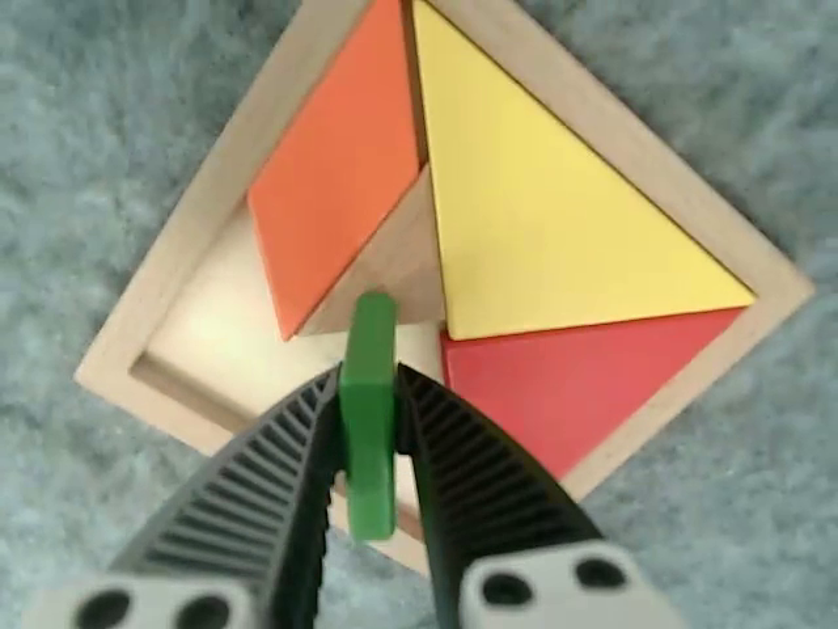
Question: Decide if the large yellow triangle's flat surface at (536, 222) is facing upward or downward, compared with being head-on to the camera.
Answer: down

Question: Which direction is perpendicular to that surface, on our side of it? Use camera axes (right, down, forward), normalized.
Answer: x=0.02, y=0.45, z=-0.89

